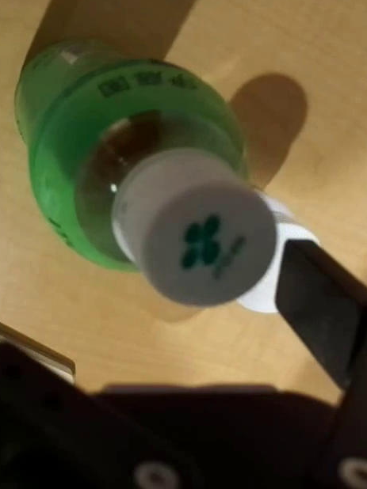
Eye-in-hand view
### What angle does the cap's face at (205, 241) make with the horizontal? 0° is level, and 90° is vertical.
0°

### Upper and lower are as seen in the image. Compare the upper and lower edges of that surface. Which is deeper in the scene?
lower

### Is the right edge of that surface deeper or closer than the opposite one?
deeper

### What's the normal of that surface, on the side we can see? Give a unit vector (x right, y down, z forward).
x=0.30, y=0.38, z=-0.87

